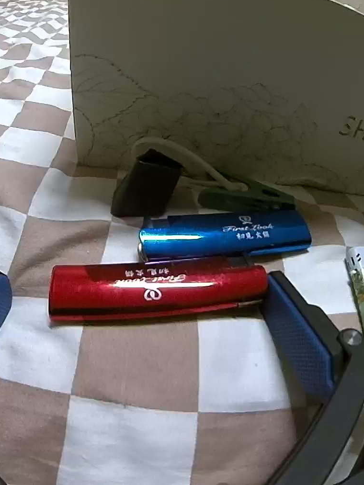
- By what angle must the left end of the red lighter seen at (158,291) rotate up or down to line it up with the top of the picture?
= Turn it up by 4°
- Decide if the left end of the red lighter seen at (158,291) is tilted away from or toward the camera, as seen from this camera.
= Toward
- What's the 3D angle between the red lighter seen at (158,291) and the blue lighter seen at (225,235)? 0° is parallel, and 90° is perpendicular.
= 1°
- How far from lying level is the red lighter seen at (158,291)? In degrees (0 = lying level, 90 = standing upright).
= 0°
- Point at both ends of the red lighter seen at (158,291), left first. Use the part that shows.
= (47,293) and (268,278)
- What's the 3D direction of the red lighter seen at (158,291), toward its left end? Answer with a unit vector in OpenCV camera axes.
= [-0.96, 0.05, -0.26]
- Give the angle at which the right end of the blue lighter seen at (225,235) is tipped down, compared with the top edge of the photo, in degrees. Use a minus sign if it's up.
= -4
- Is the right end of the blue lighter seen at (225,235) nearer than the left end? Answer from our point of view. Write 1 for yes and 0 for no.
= 0
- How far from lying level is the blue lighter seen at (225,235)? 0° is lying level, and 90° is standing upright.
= 0°
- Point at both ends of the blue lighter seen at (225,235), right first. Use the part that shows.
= (311,228) and (138,239)
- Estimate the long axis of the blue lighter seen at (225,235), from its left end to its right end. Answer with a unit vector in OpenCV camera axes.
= [0.97, -0.04, 0.24]
